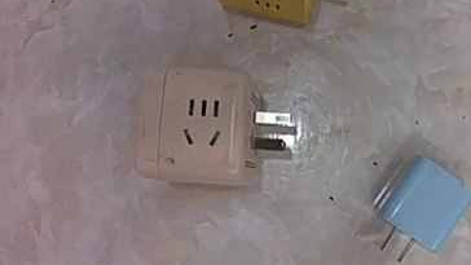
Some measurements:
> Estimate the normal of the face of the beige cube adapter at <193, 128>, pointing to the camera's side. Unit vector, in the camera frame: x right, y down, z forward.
x=-0.17, y=-0.11, z=-0.98
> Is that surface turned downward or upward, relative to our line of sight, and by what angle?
Up by 7 degrees.
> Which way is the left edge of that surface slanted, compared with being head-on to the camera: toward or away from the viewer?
Away.
